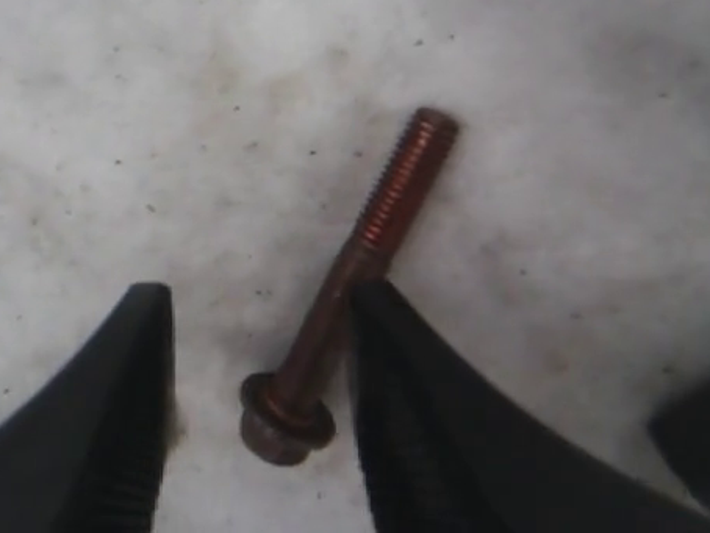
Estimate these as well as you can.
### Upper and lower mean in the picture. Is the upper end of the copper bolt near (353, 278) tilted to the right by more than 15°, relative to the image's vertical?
Yes

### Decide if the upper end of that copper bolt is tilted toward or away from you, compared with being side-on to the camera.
Toward

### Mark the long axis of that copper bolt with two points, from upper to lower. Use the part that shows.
(442, 111) and (259, 457)

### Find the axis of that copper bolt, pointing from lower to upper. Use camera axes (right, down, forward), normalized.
[0.45, -0.84, -0.31]

